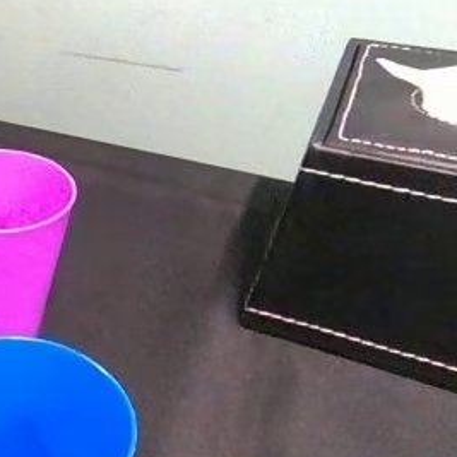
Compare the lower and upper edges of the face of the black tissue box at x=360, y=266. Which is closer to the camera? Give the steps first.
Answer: Normal (right, down, forward): [-0.20, 0.52, -0.83]
Result: Upper.
